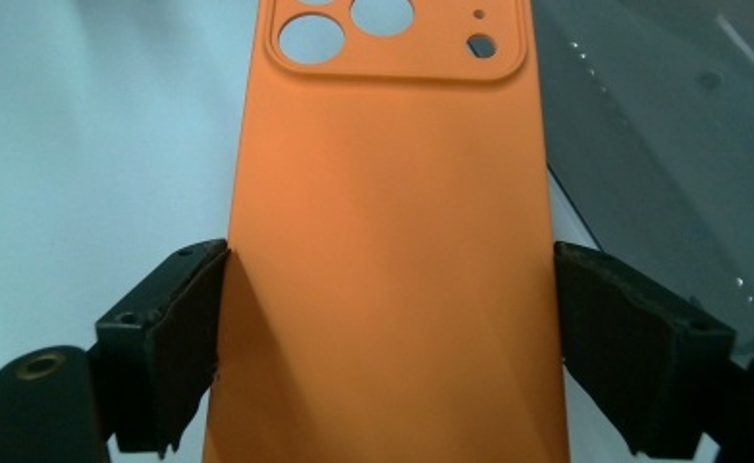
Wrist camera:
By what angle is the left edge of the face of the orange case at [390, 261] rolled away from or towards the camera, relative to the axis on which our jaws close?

away by 2°

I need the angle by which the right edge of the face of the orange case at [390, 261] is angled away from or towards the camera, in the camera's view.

away by 4°

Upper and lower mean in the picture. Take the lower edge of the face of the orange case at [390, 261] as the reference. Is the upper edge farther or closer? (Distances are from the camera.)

farther

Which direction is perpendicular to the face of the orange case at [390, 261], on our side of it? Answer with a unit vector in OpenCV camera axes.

[0.04, -0.23, -0.97]

